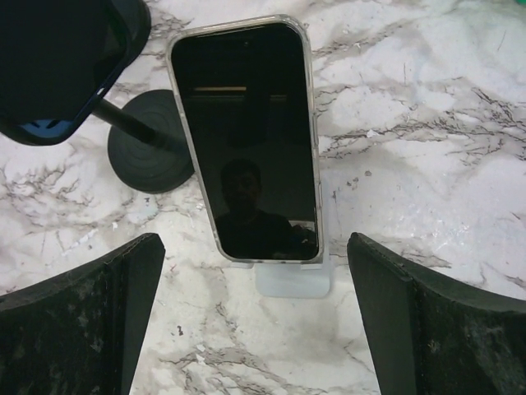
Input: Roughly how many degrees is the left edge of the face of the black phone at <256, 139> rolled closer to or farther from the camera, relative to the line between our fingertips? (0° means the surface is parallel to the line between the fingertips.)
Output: 11° farther
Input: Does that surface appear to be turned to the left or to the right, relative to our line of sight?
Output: left
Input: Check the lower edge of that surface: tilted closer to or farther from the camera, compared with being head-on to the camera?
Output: farther
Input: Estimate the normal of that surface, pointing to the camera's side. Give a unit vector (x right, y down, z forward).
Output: [-0.19, 0.51, -0.84]
